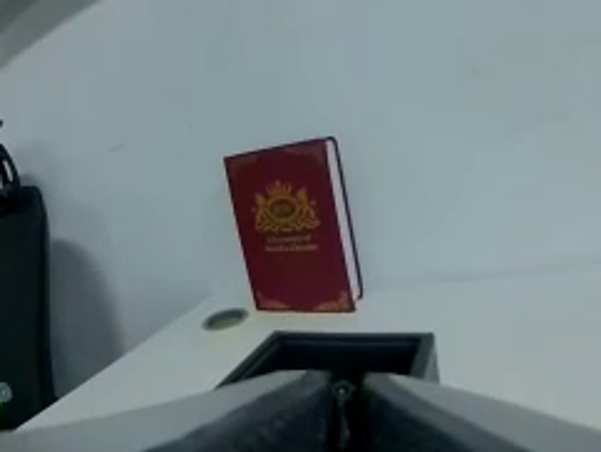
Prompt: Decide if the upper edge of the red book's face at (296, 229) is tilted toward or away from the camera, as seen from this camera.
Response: Toward

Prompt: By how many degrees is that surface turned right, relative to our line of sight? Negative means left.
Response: -30

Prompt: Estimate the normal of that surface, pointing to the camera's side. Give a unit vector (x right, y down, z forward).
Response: [-0.47, 0.24, -0.85]

